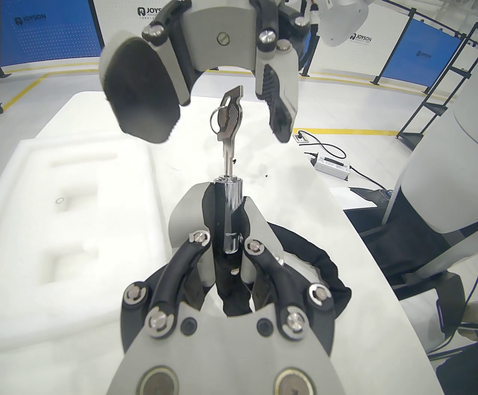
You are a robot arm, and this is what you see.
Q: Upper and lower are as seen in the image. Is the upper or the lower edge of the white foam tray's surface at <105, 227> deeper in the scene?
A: Upper.
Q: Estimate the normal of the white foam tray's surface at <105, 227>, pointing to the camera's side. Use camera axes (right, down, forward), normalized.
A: [0.11, -0.64, -0.76]
